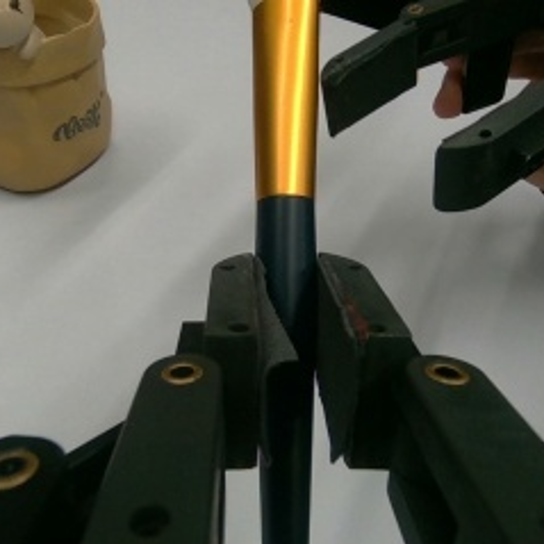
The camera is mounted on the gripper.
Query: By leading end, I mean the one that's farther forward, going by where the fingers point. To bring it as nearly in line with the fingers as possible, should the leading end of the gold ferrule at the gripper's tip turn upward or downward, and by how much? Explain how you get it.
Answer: Ends: upper (287, 0); lower (286, 199)
Axis, lower to upper (right, down, forward): [0.01, -0.99, 0.13]
Fingers: [-0.07, -0.30, 0.95]
Result: Turn it down by 65°
